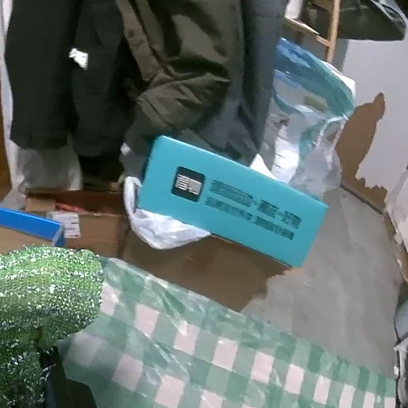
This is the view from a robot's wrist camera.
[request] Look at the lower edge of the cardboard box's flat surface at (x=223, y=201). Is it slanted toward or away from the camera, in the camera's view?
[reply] away
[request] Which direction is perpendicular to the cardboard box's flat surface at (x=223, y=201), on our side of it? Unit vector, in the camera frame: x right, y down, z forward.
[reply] [0.07, 0.37, -0.93]
